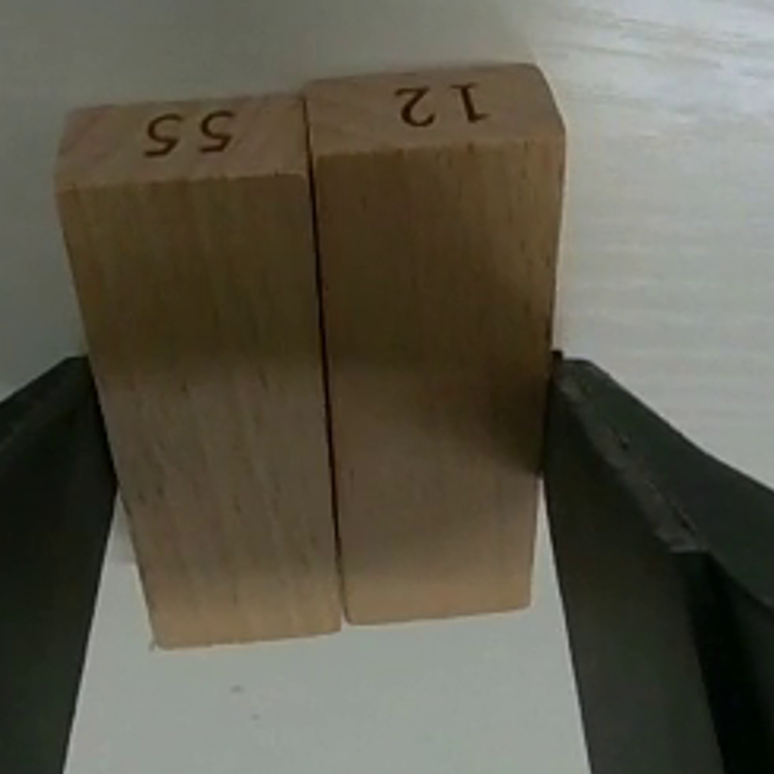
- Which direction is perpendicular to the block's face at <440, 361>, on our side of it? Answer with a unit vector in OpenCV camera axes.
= x=0.11, y=0.69, z=-0.72
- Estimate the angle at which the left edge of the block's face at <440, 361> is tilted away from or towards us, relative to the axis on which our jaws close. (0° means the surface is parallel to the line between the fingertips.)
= towards by 5 degrees
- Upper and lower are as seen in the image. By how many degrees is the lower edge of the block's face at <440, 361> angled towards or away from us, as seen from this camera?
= away by 43 degrees
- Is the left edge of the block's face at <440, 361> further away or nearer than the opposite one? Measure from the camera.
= nearer
